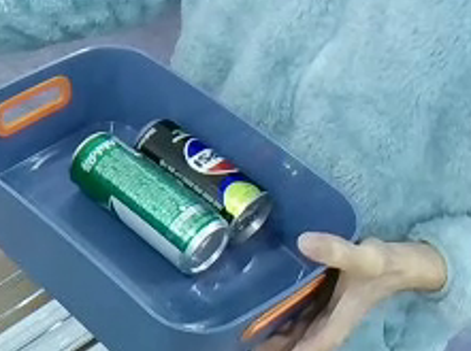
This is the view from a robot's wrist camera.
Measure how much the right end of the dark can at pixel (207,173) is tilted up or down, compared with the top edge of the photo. Down by 38 degrees.
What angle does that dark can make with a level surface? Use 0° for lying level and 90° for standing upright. 2 degrees.
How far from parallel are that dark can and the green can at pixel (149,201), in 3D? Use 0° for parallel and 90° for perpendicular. 1 degree.
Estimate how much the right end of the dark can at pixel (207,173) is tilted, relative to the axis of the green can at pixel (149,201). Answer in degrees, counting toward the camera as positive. 0
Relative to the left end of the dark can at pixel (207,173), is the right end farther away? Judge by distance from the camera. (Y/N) N
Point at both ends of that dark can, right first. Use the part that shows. (266,221) and (146,128)
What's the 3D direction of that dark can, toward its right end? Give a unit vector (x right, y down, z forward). x=0.73, y=0.58, z=-0.37
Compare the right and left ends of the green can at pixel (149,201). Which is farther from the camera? Left.
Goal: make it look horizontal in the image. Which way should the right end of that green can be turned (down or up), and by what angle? Turn it up by 38 degrees.
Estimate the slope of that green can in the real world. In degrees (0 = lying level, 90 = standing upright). 2 degrees.
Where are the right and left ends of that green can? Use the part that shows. (219,257) and (77,147)
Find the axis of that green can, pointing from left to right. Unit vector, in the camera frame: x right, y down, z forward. x=0.74, y=0.56, z=-0.37
